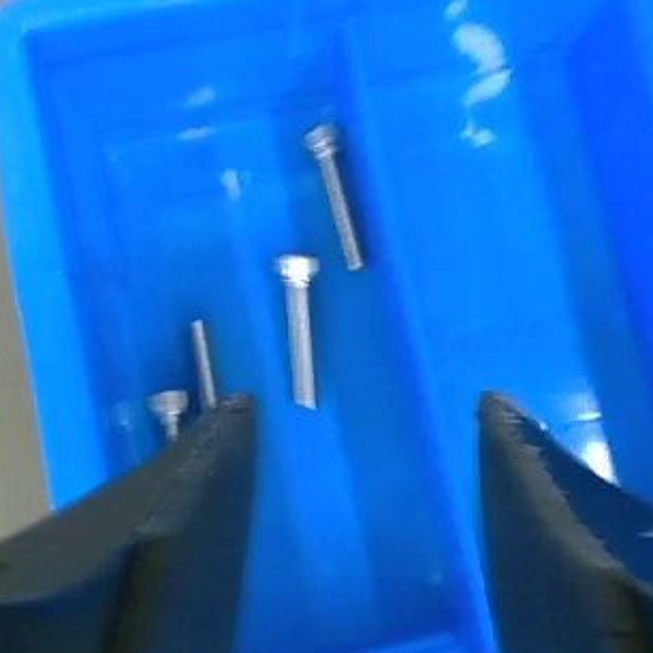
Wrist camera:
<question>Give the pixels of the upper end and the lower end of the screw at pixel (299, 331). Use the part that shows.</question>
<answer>(294, 254) and (305, 409)</answer>
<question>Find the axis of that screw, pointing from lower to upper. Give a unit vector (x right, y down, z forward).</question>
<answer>[-0.07, -0.99, 0.10]</answer>
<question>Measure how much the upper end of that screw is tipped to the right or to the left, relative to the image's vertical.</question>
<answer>4 degrees to the left</answer>
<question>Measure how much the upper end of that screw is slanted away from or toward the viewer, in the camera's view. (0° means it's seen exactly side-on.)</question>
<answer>5 degrees away from the viewer</answer>
